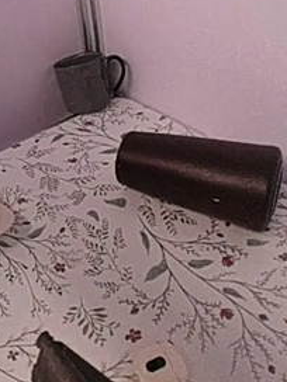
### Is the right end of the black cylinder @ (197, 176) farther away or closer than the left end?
closer

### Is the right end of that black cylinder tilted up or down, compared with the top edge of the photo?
down

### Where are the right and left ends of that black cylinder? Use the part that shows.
(277, 198) and (117, 155)

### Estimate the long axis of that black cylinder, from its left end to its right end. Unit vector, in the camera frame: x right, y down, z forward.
(0.88, 0.26, -0.40)

